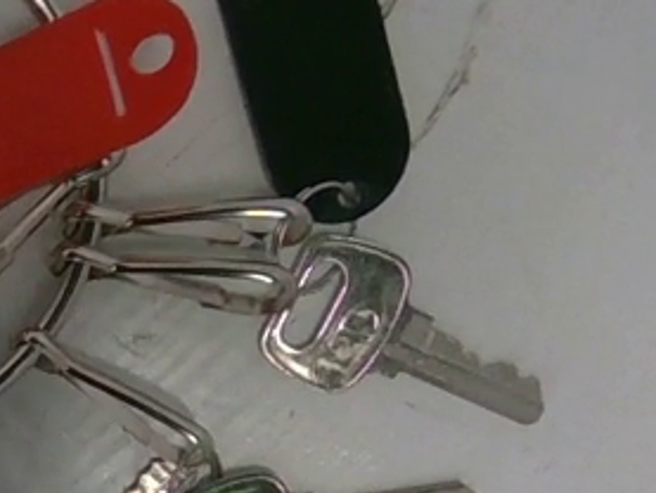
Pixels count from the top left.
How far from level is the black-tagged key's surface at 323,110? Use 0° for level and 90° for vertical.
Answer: 4°
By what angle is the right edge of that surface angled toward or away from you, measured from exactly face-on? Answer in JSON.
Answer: {"direction": "away", "degrees": 16}
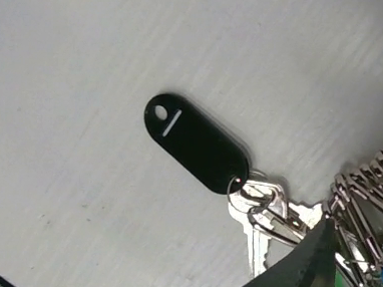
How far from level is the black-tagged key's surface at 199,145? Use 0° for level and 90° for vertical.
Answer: 3°
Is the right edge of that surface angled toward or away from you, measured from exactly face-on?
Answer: toward
